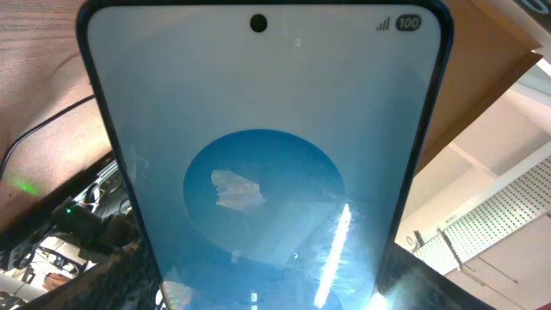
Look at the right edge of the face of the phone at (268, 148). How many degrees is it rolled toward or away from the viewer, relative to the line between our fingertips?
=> 2 degrees toward the viewer
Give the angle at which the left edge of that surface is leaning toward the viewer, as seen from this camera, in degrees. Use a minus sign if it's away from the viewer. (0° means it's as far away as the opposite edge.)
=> -4
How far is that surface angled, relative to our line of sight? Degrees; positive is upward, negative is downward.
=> -27
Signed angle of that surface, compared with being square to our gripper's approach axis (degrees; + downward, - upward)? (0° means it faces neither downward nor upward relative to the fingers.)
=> 2
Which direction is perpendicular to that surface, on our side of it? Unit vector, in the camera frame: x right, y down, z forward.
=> x=-0.04, y=0.47, z=-0.88
